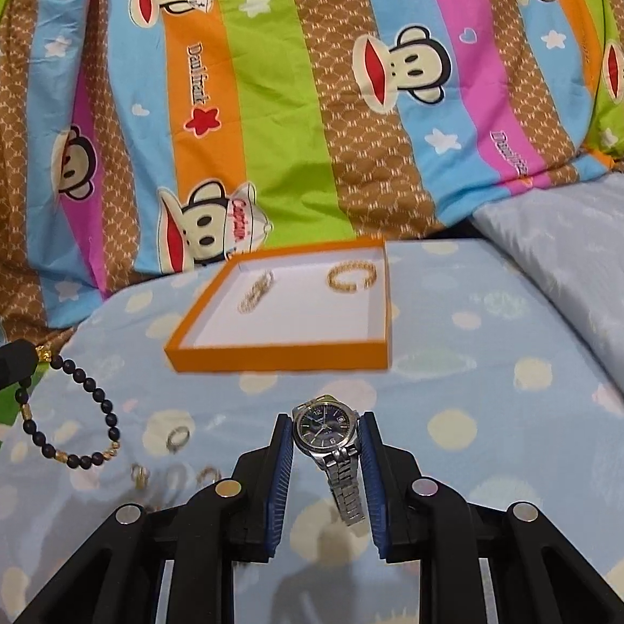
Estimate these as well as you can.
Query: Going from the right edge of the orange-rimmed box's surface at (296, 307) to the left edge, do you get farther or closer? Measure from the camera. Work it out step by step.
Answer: Normal (right, down, forward): [-0.19, -0.80, -0.57]
Result: farther
